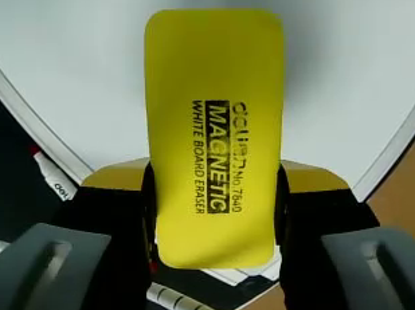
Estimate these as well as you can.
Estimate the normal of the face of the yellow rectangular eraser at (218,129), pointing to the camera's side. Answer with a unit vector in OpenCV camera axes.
(0.00, 0.27, -0.96)
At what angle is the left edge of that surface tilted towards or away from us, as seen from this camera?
towards by 2 degrees
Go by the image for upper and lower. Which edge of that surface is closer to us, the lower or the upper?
upper
